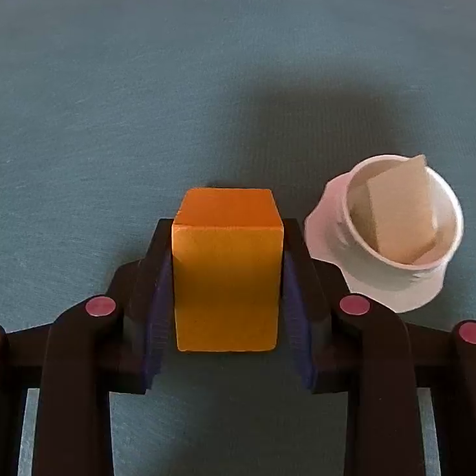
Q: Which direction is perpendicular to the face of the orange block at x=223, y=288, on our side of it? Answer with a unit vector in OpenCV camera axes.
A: x=-0.06, y=0.30, z=-0.95
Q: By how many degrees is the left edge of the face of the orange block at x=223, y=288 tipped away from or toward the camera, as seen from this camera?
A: away by 6°
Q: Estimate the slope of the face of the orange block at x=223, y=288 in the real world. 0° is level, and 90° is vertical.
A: 46°
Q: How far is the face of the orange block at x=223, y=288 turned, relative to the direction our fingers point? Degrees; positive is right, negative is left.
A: -5
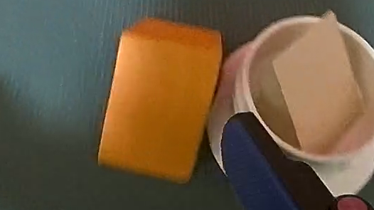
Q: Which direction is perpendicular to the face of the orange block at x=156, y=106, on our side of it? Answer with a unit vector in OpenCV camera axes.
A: x=-0.06, y=0.29, z=-0.95
